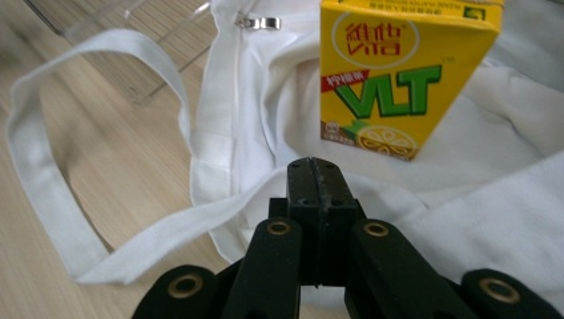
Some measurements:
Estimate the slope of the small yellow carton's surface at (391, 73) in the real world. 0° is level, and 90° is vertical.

87 degrees

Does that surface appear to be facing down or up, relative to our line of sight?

Down

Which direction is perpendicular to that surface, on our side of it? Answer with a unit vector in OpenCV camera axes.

(-0.35, 0.86, -0.37)

